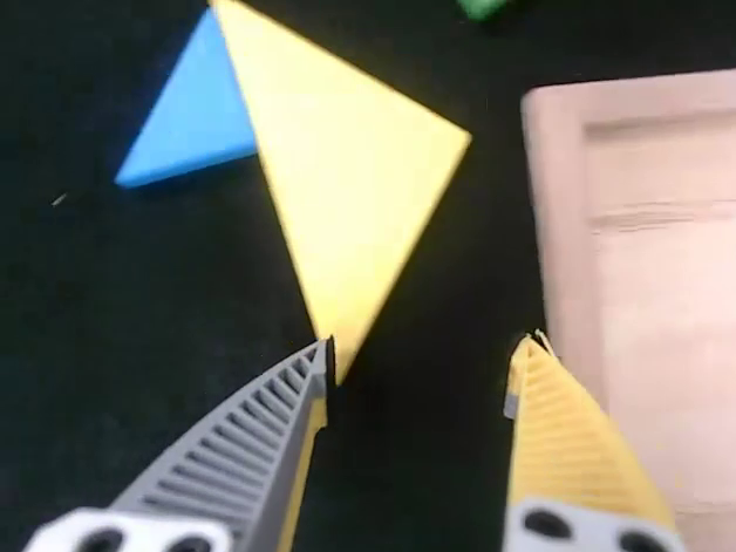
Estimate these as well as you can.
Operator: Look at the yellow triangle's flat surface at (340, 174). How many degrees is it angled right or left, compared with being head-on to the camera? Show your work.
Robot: Normal (right, down, forward): x=0.06, y=-0.01, z=-1.00
Result: right by 1°
